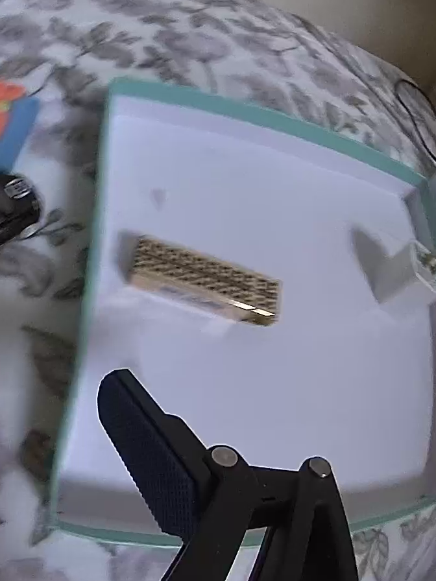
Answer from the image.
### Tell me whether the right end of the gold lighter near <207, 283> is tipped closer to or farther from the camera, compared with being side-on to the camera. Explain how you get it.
Ends: right <279, 310>; left <132, 257>
Axis, left to right (right, down, forward): x=0.91, y=0.30, z=0.29
Result: farther

